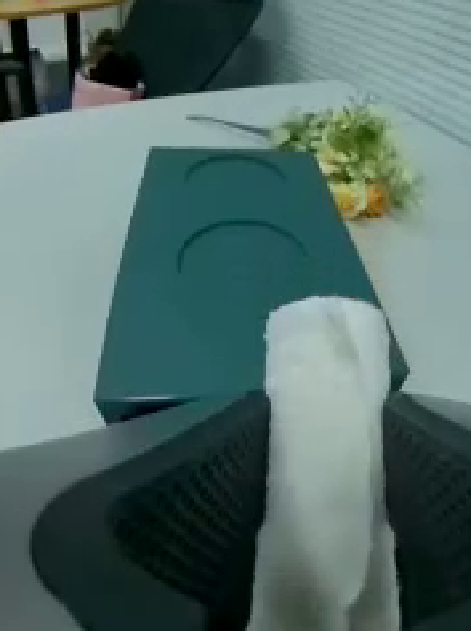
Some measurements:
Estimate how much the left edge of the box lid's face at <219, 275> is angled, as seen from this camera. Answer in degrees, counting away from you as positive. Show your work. Normal (right, down, forward): (0.01, -0.64, -0.77)
Result: 0
